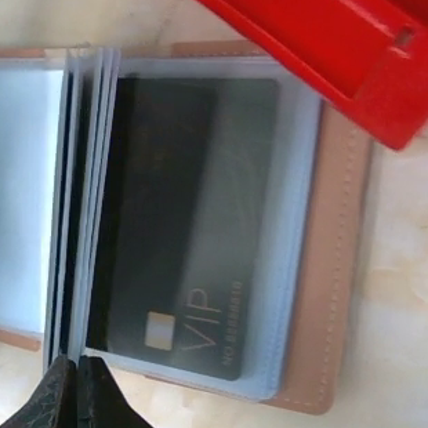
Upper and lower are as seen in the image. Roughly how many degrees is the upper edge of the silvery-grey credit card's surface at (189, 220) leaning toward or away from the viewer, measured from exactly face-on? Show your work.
Normal (right, down, forward): (-0.25, 0.02, -0.97)
Result: 2 degrees toward the viewer.
